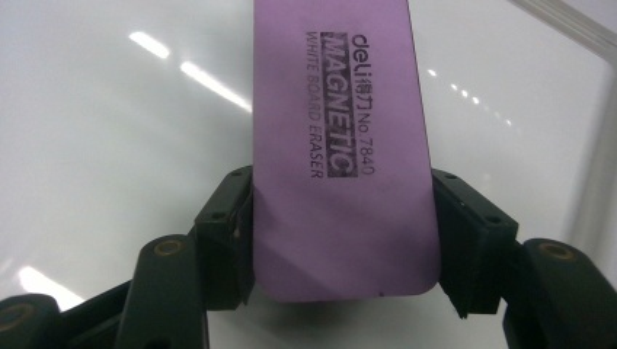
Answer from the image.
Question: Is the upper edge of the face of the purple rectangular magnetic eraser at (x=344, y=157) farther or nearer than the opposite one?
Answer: Farther.

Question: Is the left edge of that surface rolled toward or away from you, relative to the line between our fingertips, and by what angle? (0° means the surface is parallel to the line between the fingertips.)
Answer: 1 degree away from me.

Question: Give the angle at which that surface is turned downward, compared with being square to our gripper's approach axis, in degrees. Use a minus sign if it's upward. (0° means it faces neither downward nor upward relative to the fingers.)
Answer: -29

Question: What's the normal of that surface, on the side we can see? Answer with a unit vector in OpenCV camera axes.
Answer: [-0.01, -0.20, -0.98]

